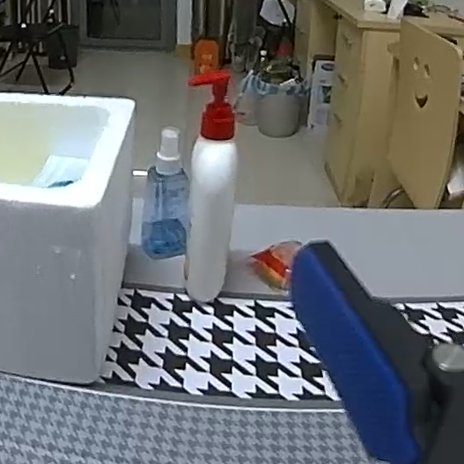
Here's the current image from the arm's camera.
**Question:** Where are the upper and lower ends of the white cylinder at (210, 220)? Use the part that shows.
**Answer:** (216, 137) and (202, 302)

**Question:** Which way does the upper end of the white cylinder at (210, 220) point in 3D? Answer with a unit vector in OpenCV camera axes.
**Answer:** (0.08, -0.87, -0.48)

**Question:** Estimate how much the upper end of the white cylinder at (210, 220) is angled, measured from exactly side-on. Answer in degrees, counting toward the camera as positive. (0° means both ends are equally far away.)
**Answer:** 29

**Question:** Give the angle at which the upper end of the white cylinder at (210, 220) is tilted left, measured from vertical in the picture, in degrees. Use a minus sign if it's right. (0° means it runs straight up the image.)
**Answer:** -5

